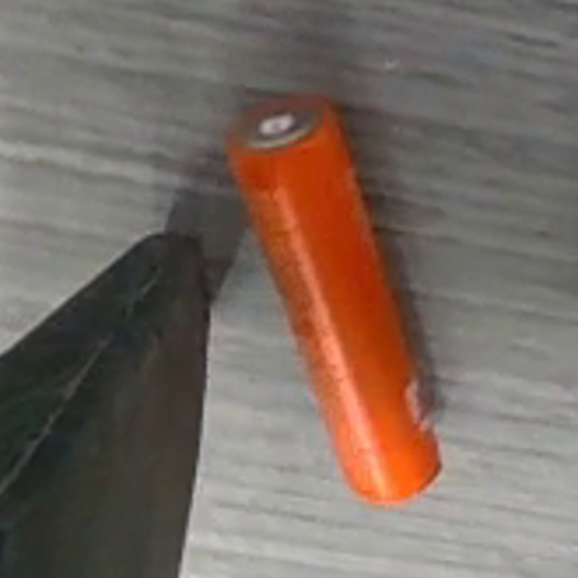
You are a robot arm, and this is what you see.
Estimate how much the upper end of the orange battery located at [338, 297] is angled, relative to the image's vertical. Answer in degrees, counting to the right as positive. -18
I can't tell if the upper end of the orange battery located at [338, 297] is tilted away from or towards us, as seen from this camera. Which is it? towards
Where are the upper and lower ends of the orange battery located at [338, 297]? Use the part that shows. [275, 98] and [403, 500]
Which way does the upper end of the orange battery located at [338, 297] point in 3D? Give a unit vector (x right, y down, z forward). x=-0.28, y=-0.82, z=-0.51
